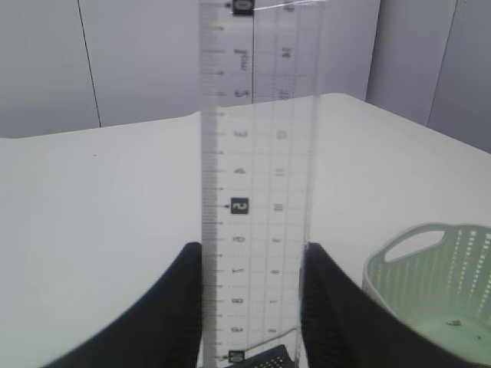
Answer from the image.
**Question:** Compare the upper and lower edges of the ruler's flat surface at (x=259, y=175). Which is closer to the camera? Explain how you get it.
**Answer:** Normal (right, down, forward): x=0.02, y=0.28, z=-0.96
Result: upper

